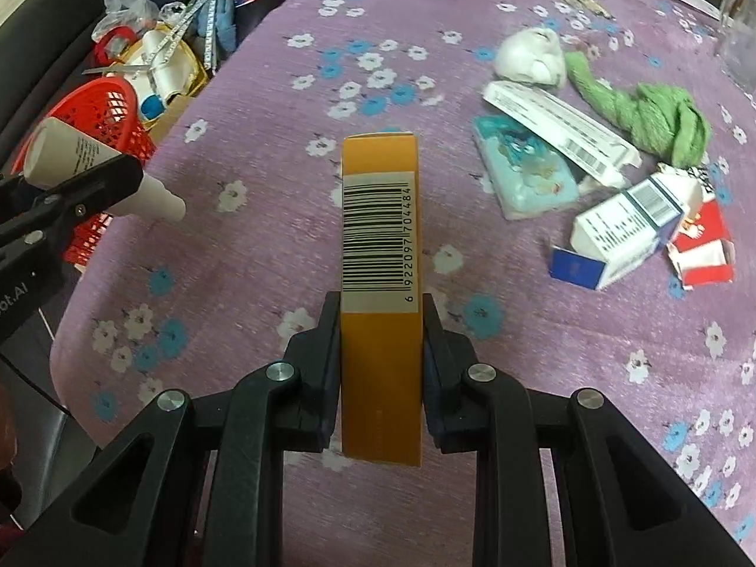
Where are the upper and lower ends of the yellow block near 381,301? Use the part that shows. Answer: 380,133 and 381,466
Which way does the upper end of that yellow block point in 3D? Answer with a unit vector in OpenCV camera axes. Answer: (0.00, -1.00, 0.04)
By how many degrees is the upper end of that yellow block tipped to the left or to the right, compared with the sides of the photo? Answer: 0 deg
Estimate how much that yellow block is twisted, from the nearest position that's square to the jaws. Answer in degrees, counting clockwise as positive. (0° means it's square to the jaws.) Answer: 0
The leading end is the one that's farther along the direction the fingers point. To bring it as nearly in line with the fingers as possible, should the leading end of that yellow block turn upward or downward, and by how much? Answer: turn it downward by 61 deg
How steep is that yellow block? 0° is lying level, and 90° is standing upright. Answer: 14 deg
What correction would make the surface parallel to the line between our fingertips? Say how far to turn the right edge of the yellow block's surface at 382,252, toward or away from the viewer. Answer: turn it away from the viewer by 8 deg
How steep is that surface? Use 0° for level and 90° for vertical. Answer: 13 deg
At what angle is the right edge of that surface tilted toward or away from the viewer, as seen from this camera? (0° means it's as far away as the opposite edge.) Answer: toward the viewer by 7 deg
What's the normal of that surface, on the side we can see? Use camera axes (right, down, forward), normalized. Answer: (-0.14, -0.06, -0.99)
